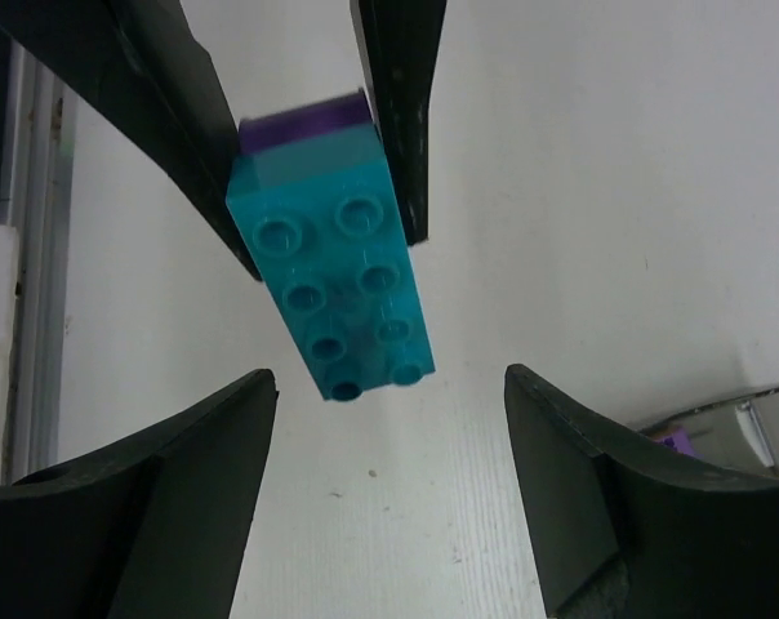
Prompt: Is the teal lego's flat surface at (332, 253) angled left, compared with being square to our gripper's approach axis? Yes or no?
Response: no

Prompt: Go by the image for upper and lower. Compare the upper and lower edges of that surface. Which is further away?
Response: lower

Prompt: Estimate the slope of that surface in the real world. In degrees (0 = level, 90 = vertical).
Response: 51 deg

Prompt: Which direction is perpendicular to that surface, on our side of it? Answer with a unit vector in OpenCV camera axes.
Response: x=0.13, y=0.62, z=-0.78

